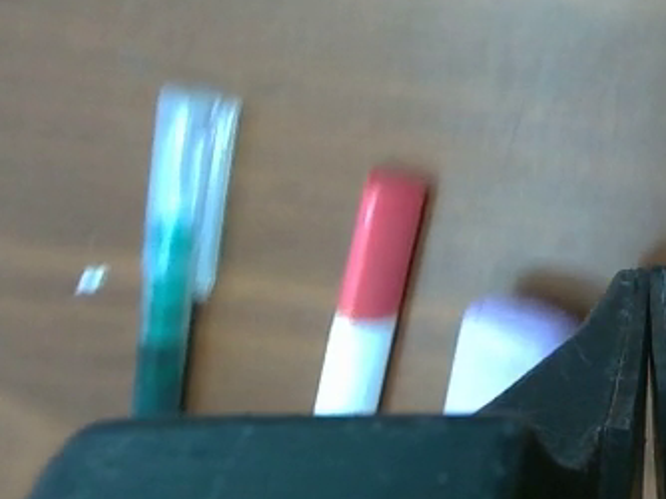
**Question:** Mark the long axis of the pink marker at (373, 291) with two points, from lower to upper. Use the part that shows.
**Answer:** (341, 417) and (403, 170)

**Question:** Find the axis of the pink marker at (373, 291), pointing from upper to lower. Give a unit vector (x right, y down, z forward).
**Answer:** (-0.19, 0.90, 0.39)

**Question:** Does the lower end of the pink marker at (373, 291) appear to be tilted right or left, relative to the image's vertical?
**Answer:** left

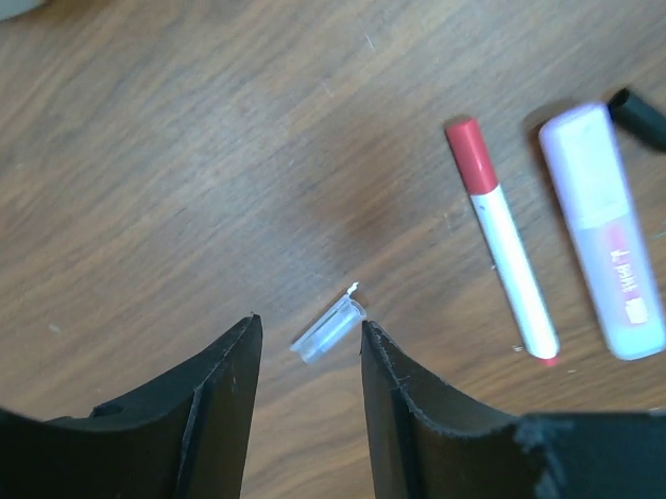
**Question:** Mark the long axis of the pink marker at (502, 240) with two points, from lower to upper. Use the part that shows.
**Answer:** (549, 365) and (457, 123)

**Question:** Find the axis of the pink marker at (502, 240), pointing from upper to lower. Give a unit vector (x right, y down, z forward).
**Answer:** (0.45, 0.85, 0.27)

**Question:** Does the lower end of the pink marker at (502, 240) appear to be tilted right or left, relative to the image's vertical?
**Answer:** right

